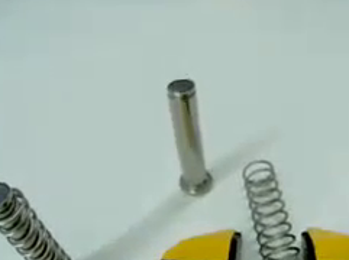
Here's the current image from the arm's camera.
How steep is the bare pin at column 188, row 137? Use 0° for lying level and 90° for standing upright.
89 degrees
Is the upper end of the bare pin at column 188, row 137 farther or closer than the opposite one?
closer
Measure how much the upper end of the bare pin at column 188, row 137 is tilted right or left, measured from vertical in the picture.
10 degrees left
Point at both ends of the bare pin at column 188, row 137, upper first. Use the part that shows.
column 178, row 79 and column 199, row 194
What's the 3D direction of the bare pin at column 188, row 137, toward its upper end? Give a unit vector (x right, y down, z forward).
[-0.16, -0.77, -0.62]
